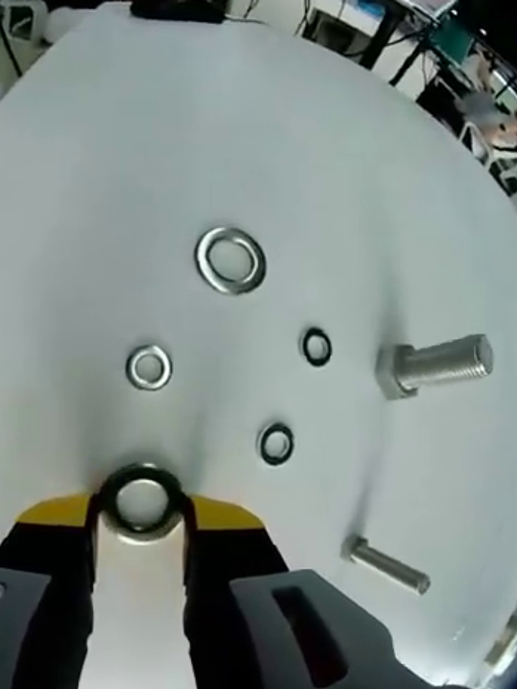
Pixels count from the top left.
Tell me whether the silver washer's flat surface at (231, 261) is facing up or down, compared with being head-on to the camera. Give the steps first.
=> Normal (right, down, forward): (0.39, -0.18, -0.90)
Result: up
